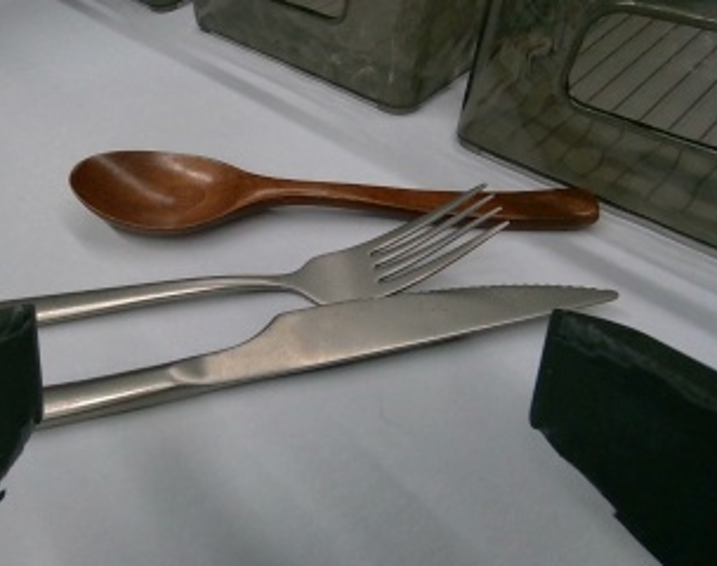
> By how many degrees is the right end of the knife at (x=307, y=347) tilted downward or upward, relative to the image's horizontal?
upward by 13 degrees
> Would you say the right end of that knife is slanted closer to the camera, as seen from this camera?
no
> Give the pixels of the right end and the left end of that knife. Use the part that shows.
(x=610, y=274) and (x=38, y=410)
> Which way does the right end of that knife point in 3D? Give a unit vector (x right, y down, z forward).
x=0.94, y=-0.23, z=0.25
